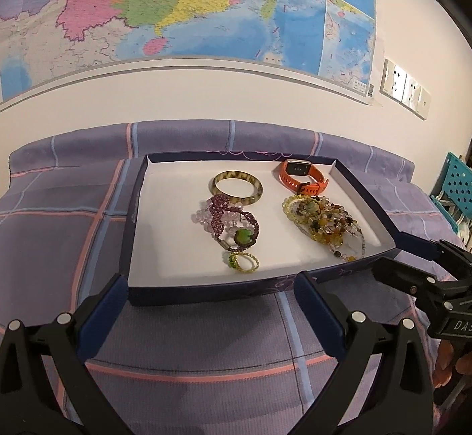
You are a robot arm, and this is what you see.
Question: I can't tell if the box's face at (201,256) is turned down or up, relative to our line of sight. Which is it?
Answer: Up.

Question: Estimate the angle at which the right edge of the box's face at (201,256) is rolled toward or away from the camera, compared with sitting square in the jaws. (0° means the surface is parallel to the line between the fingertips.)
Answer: 3 degrees away.

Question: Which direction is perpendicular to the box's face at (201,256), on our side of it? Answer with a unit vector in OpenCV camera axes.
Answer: (0.15, -0.70, -0.70)

